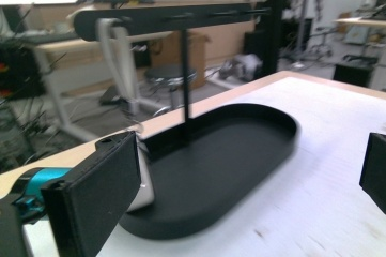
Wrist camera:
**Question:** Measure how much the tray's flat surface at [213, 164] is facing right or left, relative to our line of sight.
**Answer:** 2 degrees left

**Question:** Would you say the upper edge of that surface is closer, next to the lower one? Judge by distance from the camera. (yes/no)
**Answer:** no

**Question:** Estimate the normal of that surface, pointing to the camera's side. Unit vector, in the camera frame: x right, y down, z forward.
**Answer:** x=-0.06, y=-0.87, z=-0.50

